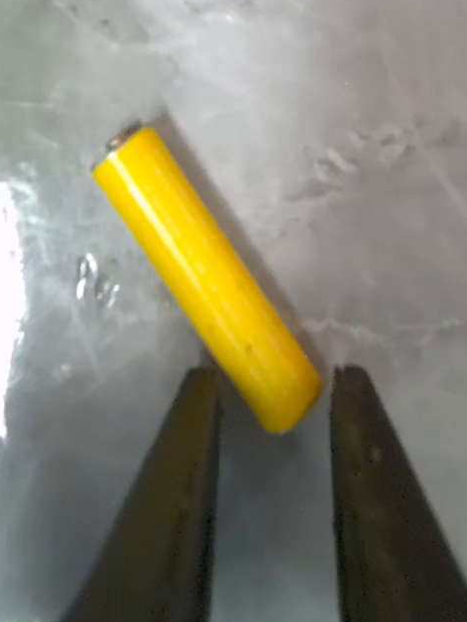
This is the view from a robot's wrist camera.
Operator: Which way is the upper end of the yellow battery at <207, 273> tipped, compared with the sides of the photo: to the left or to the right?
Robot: left
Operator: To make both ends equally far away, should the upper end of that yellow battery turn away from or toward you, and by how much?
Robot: turn it 12 deg away from me
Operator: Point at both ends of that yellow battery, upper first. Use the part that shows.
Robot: <119, 140> and <303, 419>
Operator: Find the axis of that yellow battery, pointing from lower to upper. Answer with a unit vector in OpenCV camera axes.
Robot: x=-0.58, y=-0.77, z=-0.25
